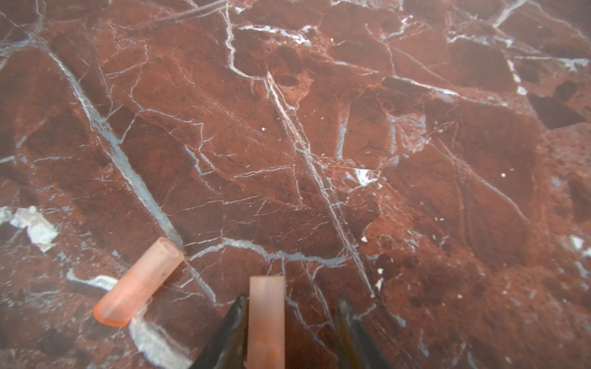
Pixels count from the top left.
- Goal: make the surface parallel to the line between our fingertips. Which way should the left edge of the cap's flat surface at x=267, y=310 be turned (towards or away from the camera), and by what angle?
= 0 degrees
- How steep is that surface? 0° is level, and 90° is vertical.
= 1 degree
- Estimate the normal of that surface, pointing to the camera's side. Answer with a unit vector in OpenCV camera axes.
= x=0.03, y=-0.33, z=-0.94
